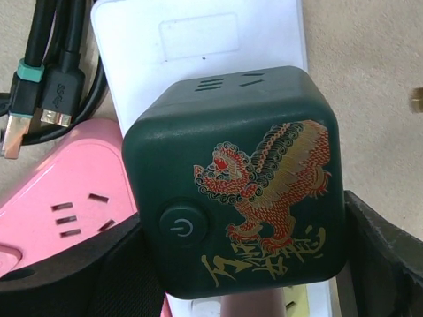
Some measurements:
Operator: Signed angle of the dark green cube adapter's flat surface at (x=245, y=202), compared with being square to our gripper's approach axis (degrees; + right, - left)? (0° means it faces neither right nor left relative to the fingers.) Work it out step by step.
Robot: Normal (right, down, forward): x=-0.12, y=0.37, z=-0.92
Fingers: x=0.11, y=-0.79, z=0.61
Result: 3
